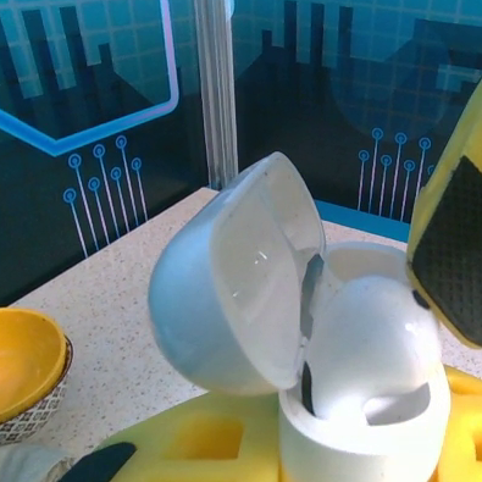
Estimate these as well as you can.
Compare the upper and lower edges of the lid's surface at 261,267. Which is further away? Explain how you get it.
Normal (right, down, forward): [0.84, -0.40, -0.37]
Result: Upper
